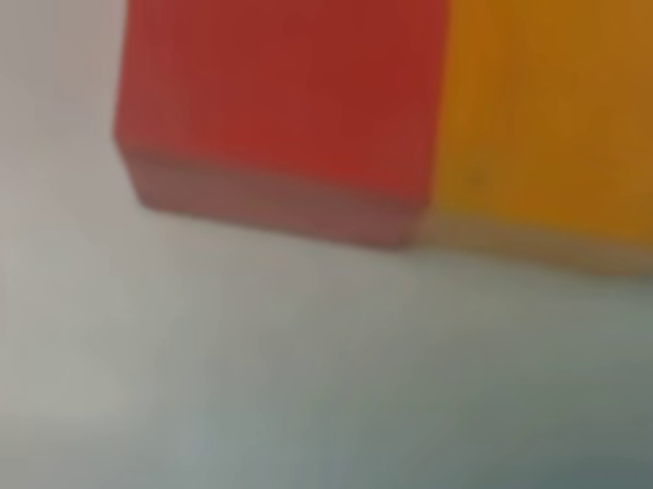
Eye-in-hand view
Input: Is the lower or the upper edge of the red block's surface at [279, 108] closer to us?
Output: lower
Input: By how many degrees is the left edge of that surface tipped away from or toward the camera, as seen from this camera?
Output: 3° toward
